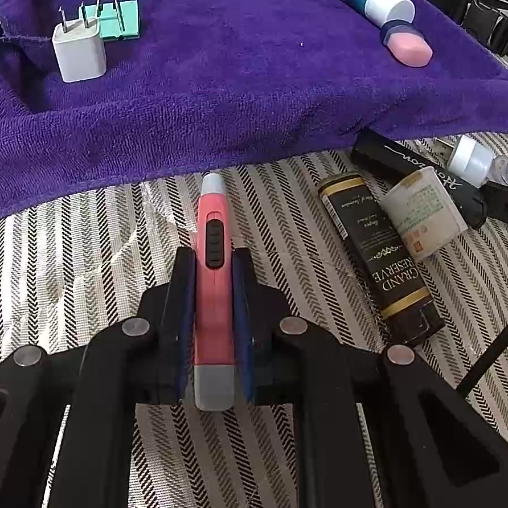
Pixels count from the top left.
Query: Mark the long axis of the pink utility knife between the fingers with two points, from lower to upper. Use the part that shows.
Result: (215, 410) and (211, 173)
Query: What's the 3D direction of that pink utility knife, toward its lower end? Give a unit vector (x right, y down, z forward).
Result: x=0.07, y=0.93, z=-0.35
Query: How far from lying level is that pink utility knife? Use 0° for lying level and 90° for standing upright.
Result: 3 degrees
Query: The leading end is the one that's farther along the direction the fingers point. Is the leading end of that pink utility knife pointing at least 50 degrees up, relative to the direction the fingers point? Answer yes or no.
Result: no
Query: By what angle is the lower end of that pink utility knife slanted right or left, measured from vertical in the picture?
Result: 1 degree right
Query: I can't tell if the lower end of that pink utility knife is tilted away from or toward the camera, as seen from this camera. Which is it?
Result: toward
